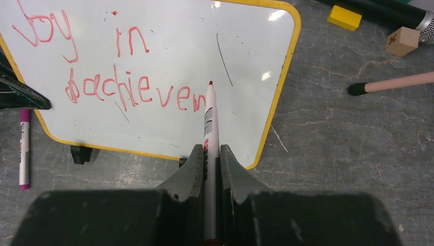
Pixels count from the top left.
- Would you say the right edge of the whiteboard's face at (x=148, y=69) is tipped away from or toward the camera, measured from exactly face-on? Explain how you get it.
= Normal (right, down, forward): [-0.10, 0.61, -0.79]
Result: toward
